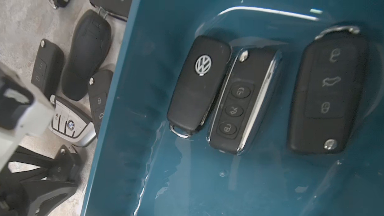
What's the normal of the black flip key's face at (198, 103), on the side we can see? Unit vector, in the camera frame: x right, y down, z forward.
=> x=-0.30, y=-0.13, z=-0.94
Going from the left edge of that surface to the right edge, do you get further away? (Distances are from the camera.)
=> No
